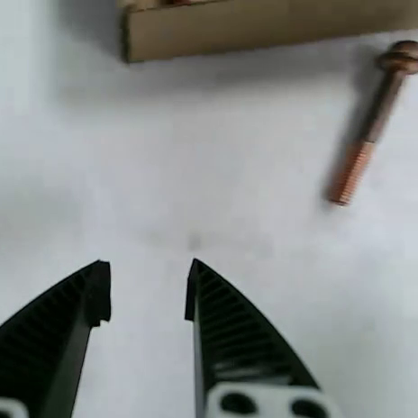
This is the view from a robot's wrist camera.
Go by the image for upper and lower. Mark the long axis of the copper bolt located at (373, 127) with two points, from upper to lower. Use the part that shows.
(411, 40) and (337, 204)

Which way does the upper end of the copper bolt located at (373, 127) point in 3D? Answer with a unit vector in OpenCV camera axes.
[0.39, -0.92, 0.00]

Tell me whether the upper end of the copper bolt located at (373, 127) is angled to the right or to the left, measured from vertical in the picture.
right

